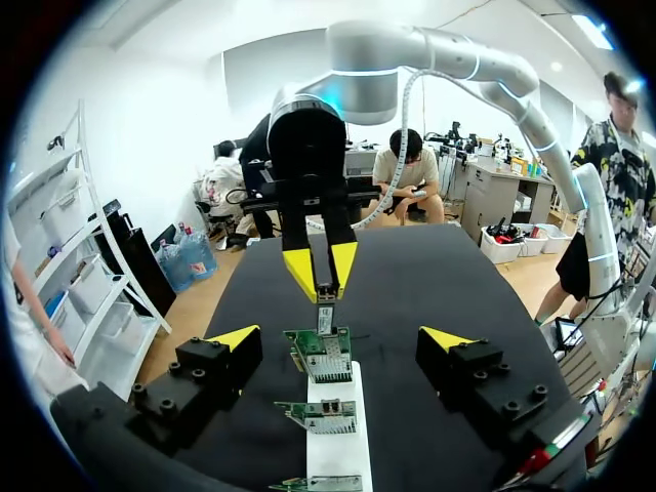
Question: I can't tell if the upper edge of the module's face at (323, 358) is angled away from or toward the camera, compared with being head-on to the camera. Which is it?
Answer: Toward.

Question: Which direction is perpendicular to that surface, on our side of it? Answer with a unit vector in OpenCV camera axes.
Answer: x=0.02, y=0.53, z=-0.85

